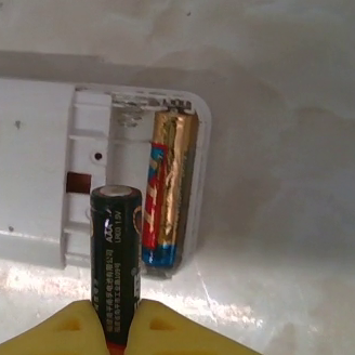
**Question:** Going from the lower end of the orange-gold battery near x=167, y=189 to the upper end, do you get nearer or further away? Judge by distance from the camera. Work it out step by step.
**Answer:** Ends: upper x=177, y=110; lower x=157, y=268
Axis, lower to upper (right, down, forward): x=0.12, y=-0.98, z=-0.17
Result: nearer

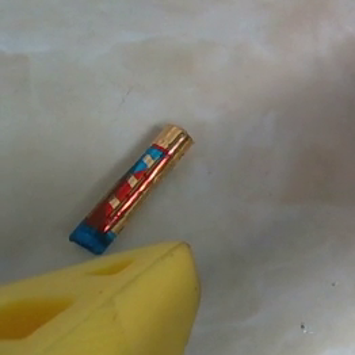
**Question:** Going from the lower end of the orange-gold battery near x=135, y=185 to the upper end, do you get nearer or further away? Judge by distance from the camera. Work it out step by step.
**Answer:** Ends: upper x=183, y=130; lower x=82, y=247
Axis, lower to upper (right, down, forward): x=0.59, y=-0.77, z=0.24
Result: further away

